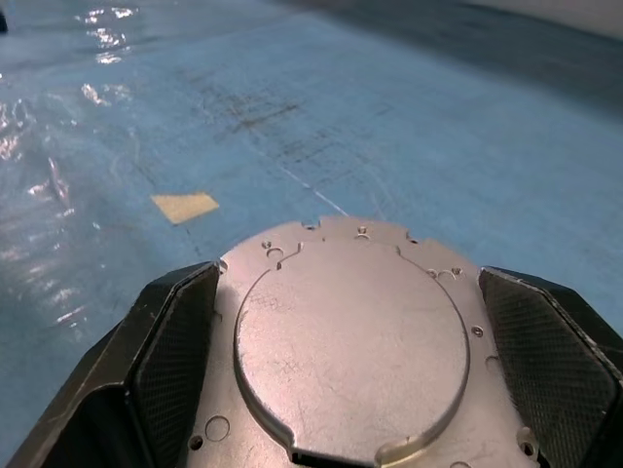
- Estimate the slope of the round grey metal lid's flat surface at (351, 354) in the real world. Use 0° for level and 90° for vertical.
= 3 deg
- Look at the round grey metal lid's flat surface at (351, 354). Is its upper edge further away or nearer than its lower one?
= further away
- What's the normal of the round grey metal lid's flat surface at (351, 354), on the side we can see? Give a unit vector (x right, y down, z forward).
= (0.00, -0.74, -0.67)
